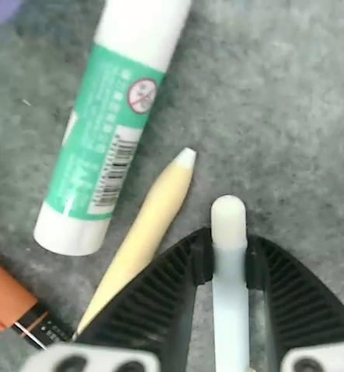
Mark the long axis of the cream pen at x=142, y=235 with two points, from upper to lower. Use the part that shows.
x=194, y=151 and x=81, y=335

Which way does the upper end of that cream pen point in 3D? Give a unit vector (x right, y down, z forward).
x=0.50, y=-0.85, z=-0.19

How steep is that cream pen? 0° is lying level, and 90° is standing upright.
8°

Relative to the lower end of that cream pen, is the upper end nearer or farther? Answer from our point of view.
nearer

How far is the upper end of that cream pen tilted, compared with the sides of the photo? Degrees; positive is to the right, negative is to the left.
31

